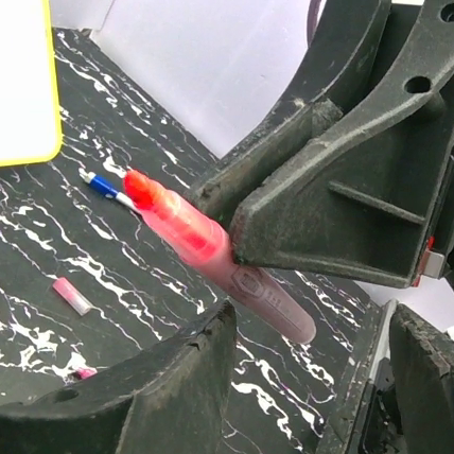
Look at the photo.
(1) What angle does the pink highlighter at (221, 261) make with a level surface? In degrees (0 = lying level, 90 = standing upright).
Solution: 28 deg
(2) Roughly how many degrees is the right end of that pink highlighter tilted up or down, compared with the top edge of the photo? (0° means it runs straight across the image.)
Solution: Down by 40 deg
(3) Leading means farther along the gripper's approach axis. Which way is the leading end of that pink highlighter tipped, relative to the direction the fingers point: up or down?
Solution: Down
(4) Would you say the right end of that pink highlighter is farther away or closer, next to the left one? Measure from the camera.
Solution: Farther away
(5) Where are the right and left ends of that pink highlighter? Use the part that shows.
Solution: (313, 337) and (121, 178)
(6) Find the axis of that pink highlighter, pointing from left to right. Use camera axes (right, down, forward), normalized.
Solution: x=0.43, y=0.44, z=0.79
